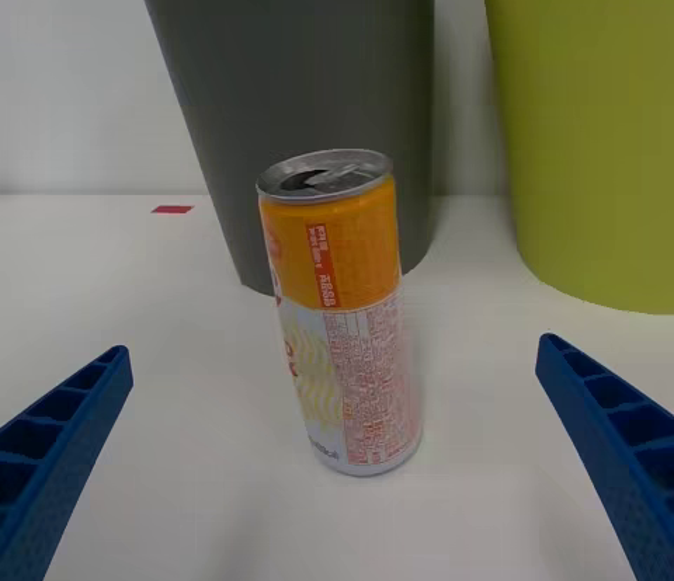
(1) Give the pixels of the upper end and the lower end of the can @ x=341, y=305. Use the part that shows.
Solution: x=315, y=152 and x=369, y=475
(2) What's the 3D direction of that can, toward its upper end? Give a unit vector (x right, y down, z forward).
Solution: (-0.14, -0.84, -0.53)
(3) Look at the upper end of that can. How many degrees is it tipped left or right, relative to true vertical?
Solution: 0 degrees
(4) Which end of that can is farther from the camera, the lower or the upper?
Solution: lower
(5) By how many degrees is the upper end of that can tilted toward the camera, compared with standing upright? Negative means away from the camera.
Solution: 1
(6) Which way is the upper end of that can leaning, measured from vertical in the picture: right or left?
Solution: left
